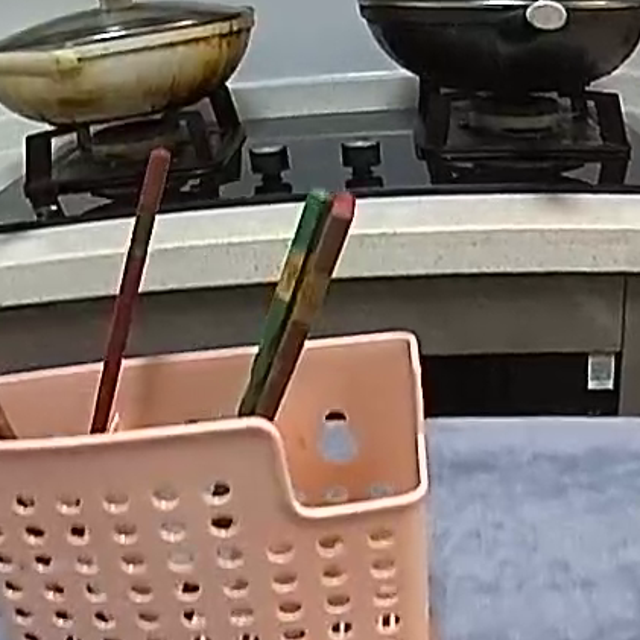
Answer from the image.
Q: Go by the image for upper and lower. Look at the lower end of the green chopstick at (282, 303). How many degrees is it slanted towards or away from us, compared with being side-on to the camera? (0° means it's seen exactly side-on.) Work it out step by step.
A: Ends: lower (245, 416); upper (320, 190)
Axis, upper to lower (right, down, forward): [-0.31, 0.87, 0.39]
Result: 23° away from us
